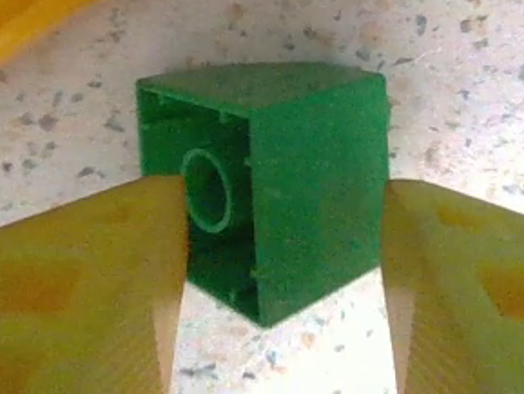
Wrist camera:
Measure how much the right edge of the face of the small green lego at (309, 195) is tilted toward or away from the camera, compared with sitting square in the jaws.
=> away by 41 degrees
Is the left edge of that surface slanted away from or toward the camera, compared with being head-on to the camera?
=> toward
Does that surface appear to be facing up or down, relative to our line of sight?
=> down
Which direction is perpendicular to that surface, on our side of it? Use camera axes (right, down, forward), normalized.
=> x=0.63, y=0.26, z=-0.73
